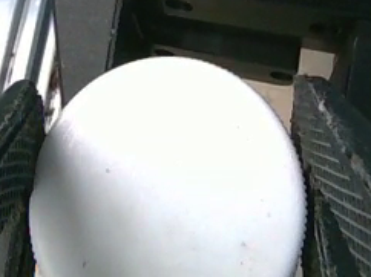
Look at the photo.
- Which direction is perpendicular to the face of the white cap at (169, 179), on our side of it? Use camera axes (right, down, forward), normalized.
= [-0.05, -0.04, -1.00]
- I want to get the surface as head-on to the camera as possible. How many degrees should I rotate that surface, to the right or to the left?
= turn it 4 degrees to the right
